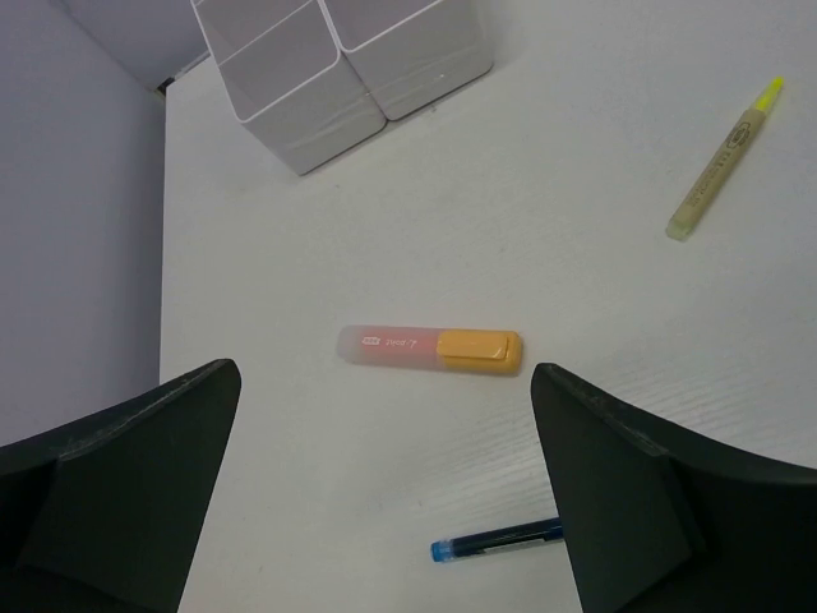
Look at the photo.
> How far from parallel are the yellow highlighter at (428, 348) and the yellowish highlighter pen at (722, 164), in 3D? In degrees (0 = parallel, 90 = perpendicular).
66°
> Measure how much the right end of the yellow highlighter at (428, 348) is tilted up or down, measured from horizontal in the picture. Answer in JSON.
{"direction": "down", "degrees": 3}
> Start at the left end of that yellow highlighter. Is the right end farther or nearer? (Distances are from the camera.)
Nearer
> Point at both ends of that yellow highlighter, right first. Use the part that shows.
(521, 353) and (337, 343)
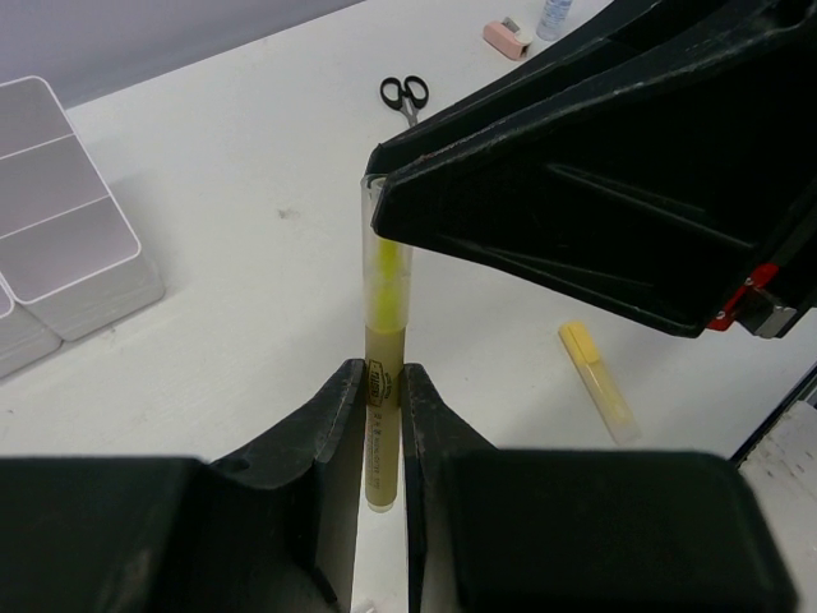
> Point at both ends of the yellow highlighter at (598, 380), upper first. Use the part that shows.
(567, 322) and (630, 442)
